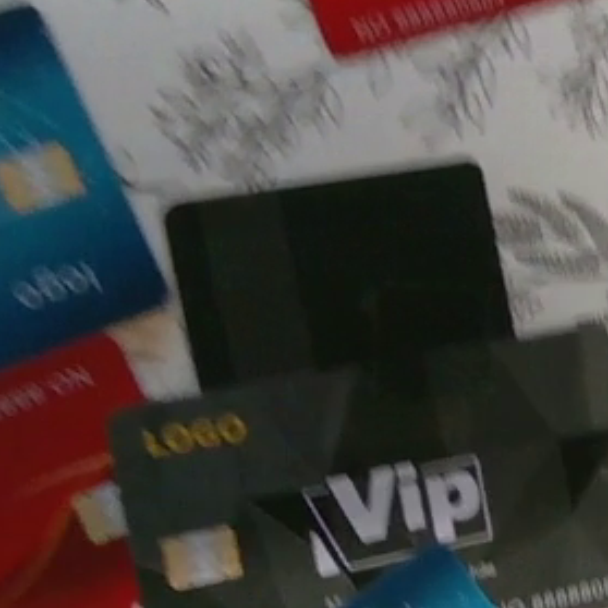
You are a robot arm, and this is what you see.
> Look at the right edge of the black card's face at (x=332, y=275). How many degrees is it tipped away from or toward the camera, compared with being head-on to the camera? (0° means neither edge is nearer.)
4° toward
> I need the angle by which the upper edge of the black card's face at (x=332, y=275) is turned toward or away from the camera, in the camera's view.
5° away
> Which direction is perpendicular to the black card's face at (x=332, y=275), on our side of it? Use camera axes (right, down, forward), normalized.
(-0.10, -0.05, -0.99)
